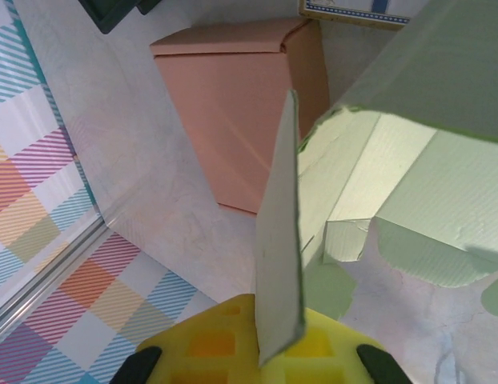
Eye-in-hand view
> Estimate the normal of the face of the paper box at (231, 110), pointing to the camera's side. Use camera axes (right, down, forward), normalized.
x=-0.50, y=0.67, z=-0.55
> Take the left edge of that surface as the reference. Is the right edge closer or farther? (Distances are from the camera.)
closer
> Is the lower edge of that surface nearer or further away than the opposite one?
further away
